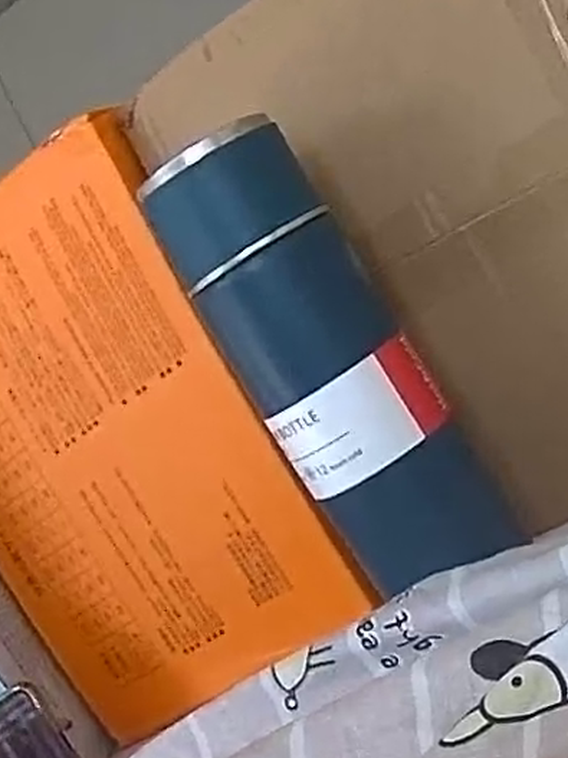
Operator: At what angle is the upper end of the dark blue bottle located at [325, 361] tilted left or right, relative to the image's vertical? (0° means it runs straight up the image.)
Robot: 31 degrees left
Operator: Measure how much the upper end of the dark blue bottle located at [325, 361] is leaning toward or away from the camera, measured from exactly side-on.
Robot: 4 degrees toward
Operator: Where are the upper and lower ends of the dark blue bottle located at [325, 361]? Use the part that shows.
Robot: [198, 139] and [462, 581]
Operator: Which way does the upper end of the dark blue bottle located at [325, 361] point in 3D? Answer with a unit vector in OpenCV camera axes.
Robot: x=-0.53, y=-0.85, z=-0.05
